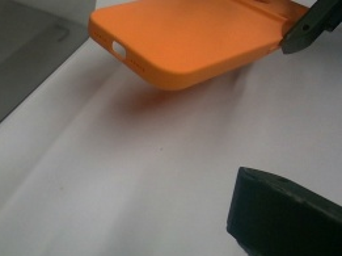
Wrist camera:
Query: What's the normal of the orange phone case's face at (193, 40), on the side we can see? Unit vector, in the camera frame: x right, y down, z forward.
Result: [0.33, -0.70, -0.64]
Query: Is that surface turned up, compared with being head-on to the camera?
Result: yes
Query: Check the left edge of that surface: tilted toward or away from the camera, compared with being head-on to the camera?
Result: toward
